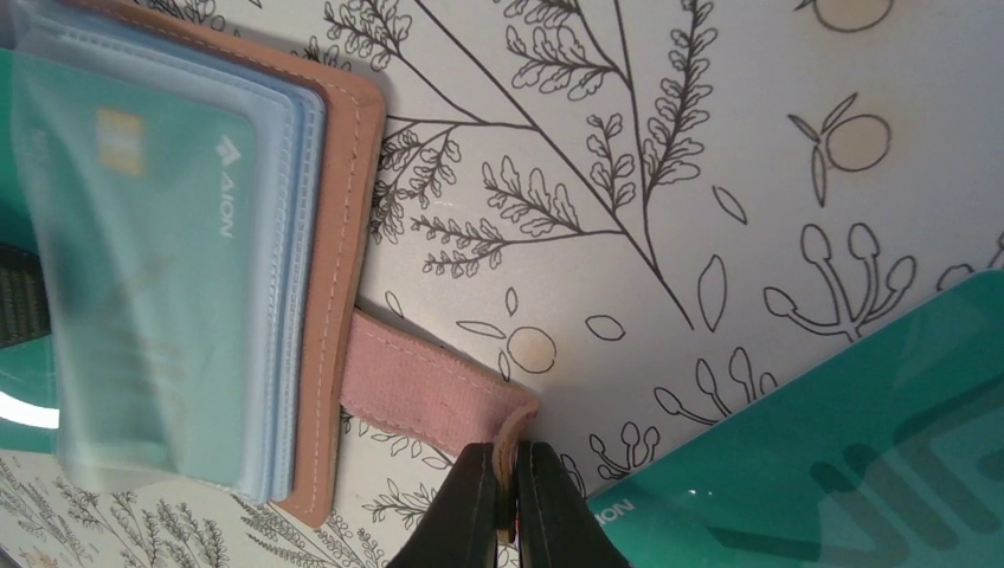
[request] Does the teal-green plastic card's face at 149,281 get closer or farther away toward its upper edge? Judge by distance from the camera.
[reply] Closer
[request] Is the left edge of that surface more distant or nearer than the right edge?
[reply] More distant
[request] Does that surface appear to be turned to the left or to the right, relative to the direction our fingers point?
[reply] To the left
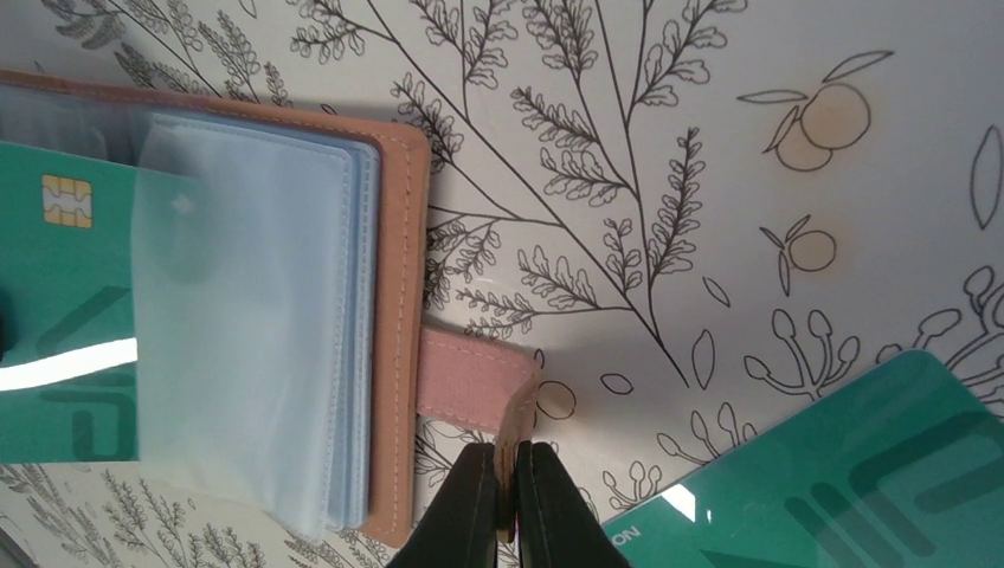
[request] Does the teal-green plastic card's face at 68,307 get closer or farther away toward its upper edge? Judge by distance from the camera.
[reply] Closer
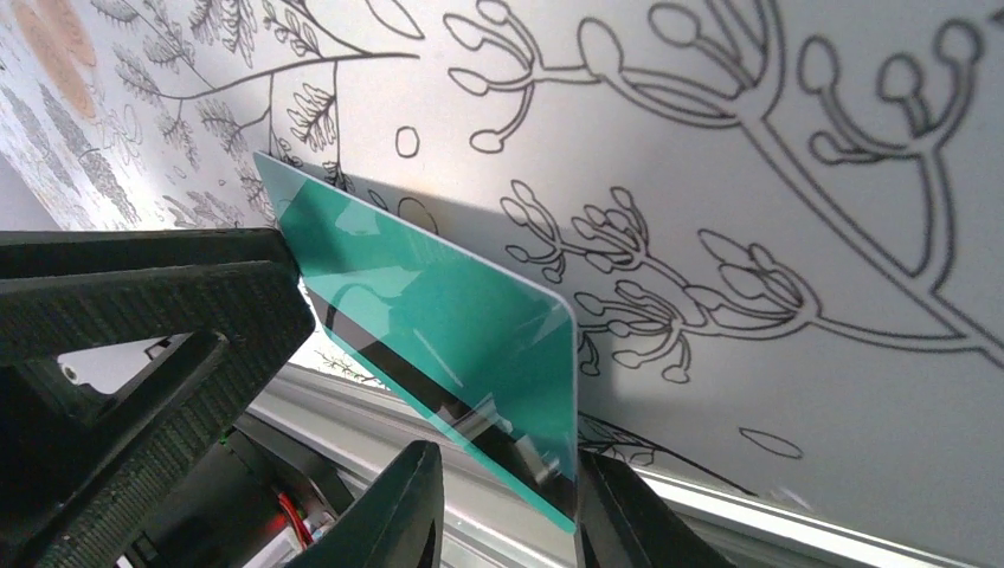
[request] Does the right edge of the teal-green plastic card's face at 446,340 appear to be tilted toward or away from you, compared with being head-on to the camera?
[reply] Toward me
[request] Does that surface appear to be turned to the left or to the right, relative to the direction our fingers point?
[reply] To the left
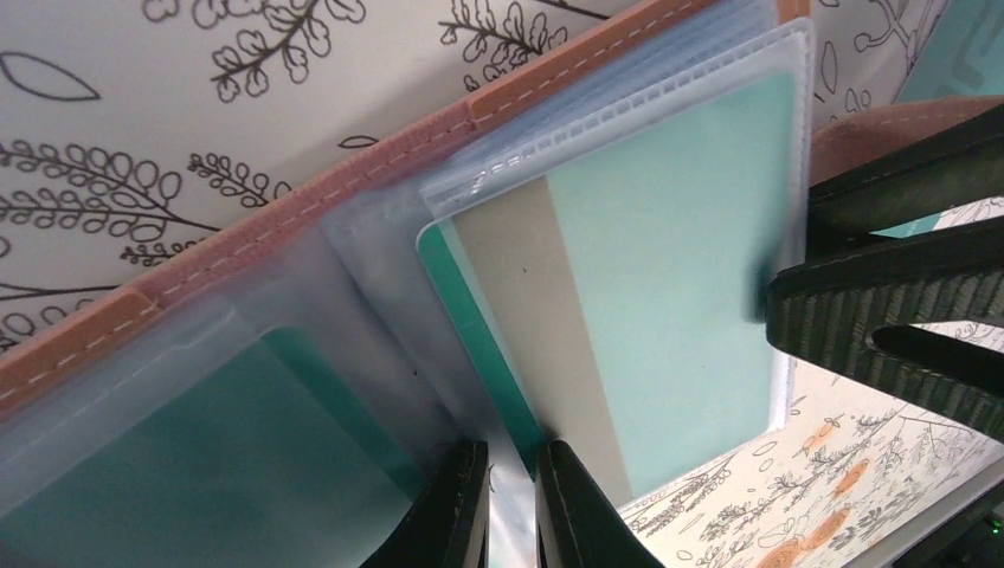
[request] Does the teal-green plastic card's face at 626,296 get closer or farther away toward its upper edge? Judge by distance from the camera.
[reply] Closer
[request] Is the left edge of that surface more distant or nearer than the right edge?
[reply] Nearer
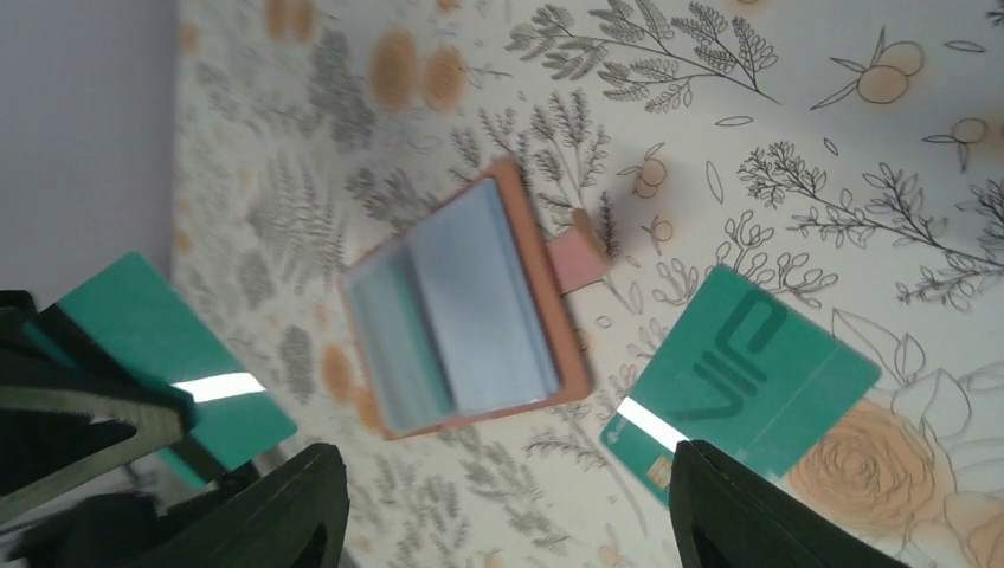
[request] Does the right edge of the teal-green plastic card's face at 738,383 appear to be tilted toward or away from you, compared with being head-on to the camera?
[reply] Toward me
